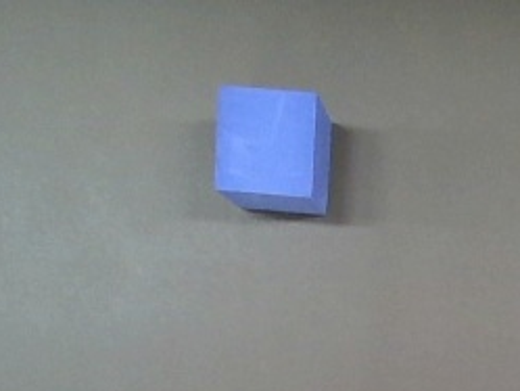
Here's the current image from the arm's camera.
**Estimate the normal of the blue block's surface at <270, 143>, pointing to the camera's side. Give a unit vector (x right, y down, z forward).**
[-0.19, -0.15, -0.97]

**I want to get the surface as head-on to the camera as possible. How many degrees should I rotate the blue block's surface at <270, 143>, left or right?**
Turn it right by 11 degrees.

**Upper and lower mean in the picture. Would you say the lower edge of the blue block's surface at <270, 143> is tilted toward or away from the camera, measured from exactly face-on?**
Toward.

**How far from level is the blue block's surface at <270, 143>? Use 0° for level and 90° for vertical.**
2 degrees.

